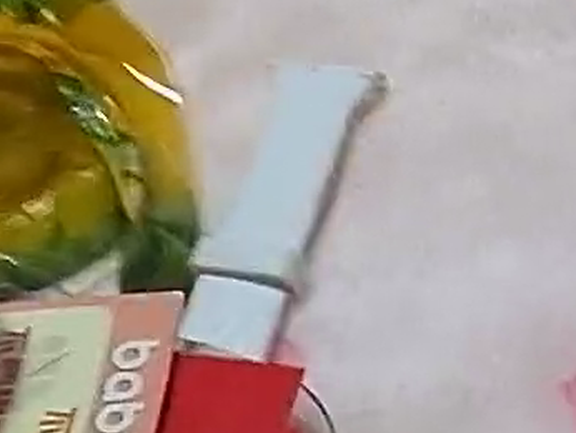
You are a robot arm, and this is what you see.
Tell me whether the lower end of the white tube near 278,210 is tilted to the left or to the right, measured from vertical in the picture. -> Left.
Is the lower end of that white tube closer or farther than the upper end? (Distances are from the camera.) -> Closer.
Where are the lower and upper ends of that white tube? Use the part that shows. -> 214,366 and 337,56
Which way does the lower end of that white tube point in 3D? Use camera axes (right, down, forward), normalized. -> x=-0.29, y=0.71, z=-0.64
